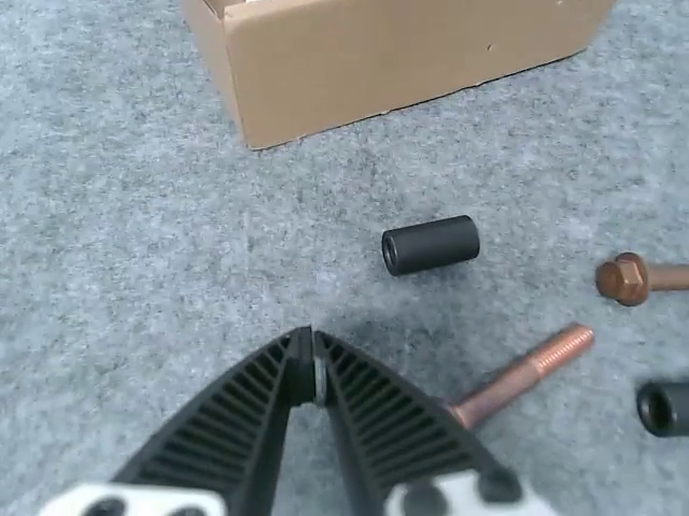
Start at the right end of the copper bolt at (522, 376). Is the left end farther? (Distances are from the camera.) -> no
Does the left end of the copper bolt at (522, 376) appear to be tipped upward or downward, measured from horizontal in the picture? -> down
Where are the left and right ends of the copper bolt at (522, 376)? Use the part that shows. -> (457, 423) and (590, 328)
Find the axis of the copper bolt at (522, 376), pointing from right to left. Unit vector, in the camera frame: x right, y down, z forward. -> x=-0.83, y=0.42, z=-0.36
